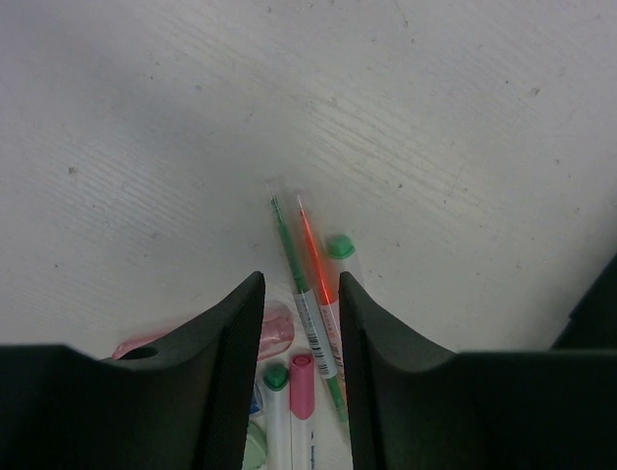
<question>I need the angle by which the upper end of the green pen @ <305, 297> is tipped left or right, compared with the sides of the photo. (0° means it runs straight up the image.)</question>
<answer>18 deg left</answer>
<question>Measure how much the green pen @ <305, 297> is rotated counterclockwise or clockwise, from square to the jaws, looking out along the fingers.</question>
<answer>19 deg counterclockwise</answer>
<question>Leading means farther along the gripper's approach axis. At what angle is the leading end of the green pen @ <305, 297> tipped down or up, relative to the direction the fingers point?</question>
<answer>57 deg up</answer>
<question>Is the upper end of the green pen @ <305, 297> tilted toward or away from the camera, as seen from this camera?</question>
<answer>toward</answer>
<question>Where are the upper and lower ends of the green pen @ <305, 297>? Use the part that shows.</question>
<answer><268, 182> and <344, 422></answer>
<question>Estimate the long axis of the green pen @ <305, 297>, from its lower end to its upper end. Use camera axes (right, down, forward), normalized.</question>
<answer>(-0.28, -0.93, -0.23)</answer>
